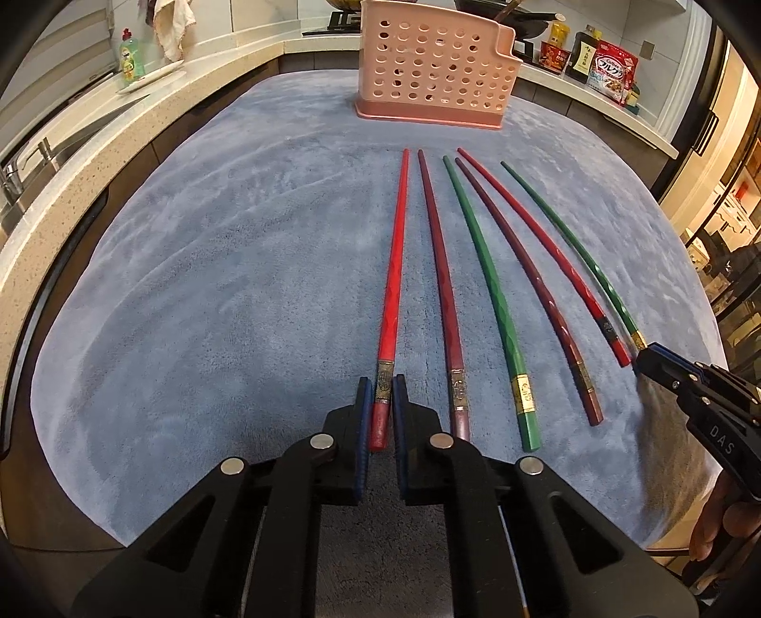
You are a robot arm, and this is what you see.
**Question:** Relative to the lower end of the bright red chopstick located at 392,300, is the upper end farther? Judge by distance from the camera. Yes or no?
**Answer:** Yes.

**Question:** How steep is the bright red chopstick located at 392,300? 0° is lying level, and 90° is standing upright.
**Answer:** 1 degree.

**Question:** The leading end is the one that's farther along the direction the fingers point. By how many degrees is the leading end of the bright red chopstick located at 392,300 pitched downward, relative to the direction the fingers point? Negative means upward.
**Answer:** -44

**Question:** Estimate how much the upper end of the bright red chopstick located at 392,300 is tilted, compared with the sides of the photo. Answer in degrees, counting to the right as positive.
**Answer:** 6

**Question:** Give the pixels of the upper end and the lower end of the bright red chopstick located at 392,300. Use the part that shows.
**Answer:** 406,149 and 376,452

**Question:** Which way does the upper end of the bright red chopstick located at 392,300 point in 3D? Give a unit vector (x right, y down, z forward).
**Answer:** (0.10, -0.86, 0.50)

